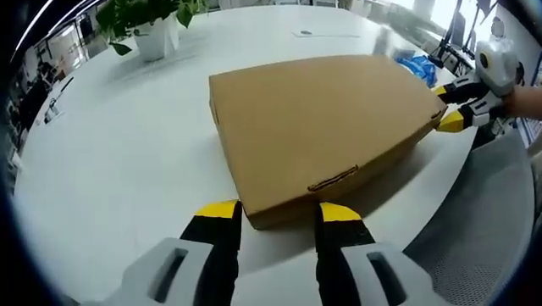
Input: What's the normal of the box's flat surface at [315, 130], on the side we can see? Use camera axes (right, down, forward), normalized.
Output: [0.01, -0.54, -0.84]
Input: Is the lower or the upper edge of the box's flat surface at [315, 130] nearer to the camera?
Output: Lower
